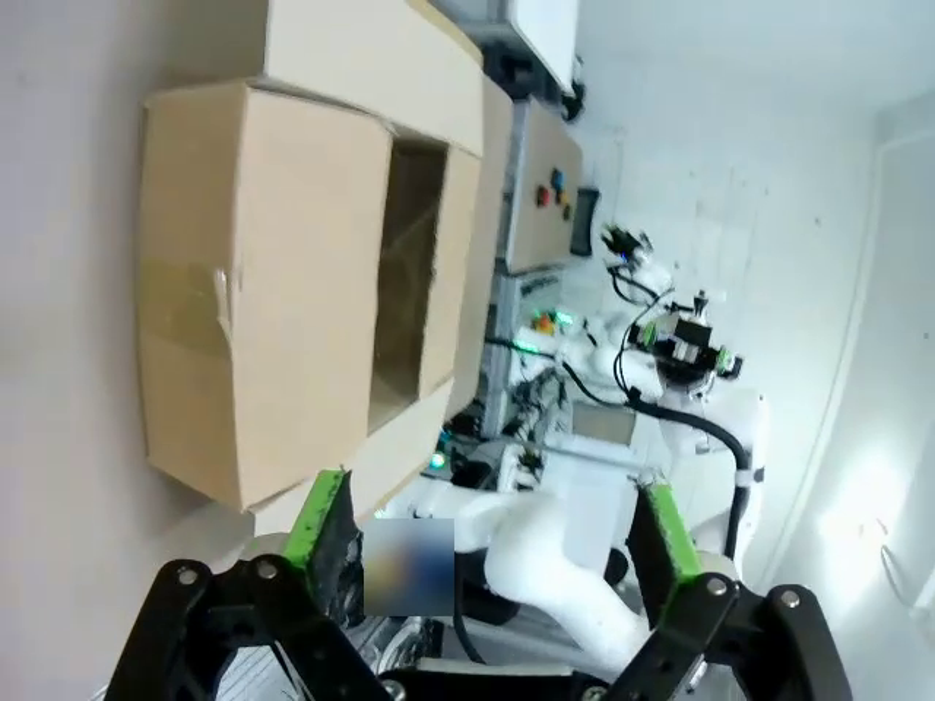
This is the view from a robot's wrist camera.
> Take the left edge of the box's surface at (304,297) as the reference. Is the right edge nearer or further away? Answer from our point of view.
Further away
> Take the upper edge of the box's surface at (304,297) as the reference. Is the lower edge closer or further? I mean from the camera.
Further
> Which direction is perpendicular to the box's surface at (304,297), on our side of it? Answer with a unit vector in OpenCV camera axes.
[0.92, 0.21, -0.33]
